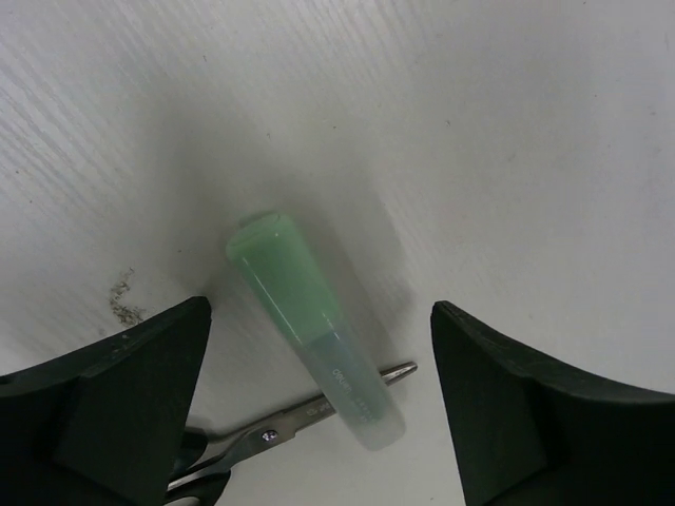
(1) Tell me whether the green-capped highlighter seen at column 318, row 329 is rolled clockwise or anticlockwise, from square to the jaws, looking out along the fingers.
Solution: anticlockwise
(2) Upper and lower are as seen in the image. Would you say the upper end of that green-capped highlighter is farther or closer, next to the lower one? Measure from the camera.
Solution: closer
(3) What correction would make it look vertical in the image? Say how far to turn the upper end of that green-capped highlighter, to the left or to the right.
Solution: turn it 31° to the right
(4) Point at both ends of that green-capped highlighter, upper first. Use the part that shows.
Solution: column 254, row 220 and column 387, row 446
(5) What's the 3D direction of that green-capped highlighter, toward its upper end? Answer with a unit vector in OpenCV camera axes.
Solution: (-0.39, -0.79, -0.48)
